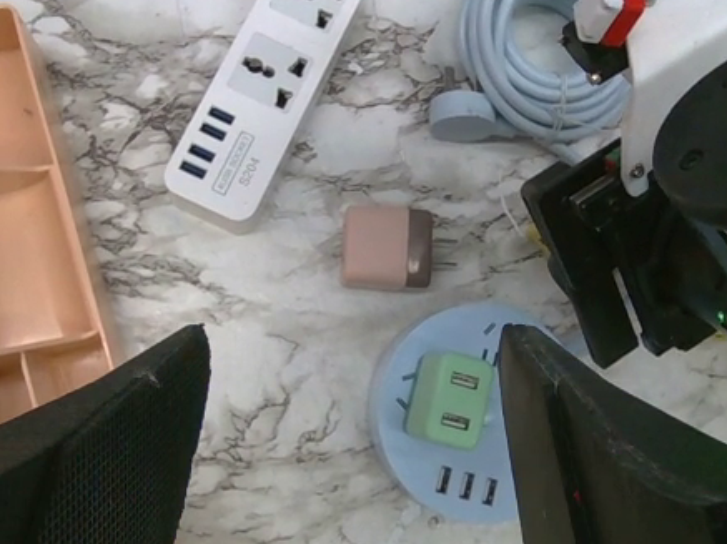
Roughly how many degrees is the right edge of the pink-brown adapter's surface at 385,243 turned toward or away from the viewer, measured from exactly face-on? away by 6°
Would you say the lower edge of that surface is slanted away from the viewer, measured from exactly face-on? no
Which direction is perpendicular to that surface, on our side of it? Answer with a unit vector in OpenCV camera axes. [0.08, -0.16, -0.98]
